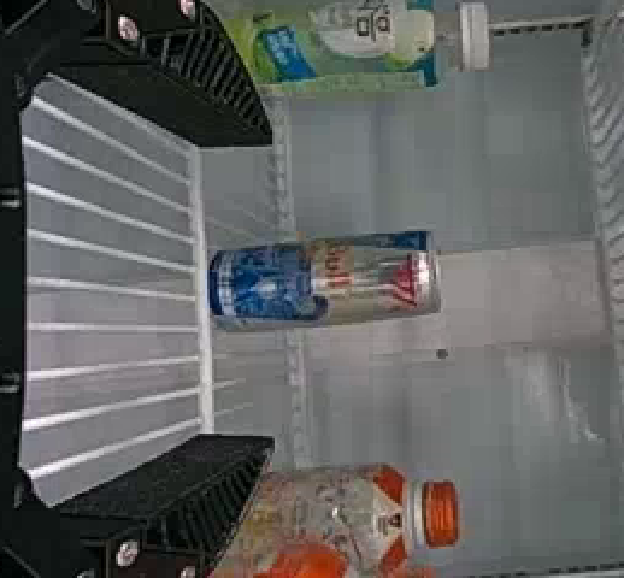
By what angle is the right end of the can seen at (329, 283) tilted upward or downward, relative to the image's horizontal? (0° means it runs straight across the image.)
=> 6° upward
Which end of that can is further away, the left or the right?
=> the left end
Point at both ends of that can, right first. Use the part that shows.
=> (438, 273) and (209, 295)
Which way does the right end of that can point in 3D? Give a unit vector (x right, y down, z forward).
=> x=0.95, y=-0.09, z=-0.30
